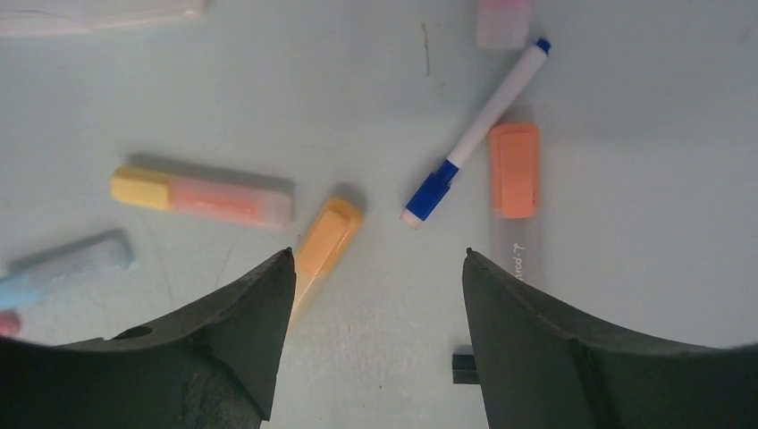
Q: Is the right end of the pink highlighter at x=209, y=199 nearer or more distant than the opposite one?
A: nearer
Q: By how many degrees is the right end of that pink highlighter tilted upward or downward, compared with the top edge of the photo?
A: 10 degrees downward
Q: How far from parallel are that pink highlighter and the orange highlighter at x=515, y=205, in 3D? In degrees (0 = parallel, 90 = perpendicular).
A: 75 degrees
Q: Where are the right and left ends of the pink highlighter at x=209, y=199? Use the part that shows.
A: x=291, y=213 and x=111, y=181
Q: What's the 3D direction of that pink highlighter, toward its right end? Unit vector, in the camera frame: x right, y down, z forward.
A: [0.98, 0.17, -0.13]
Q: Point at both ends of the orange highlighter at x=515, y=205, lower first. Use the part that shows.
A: x=519, y=287 and x=511, y=122
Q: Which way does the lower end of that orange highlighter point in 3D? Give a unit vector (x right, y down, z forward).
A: [0.14, 0.95, 0.27]
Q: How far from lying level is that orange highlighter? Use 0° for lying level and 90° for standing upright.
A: 5 degrees
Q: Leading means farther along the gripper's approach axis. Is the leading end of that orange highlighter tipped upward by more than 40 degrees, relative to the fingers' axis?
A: yes
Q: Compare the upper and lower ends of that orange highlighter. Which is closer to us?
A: the upper end
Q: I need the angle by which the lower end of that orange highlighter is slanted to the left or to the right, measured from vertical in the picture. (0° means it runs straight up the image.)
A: 3 degrees to the right
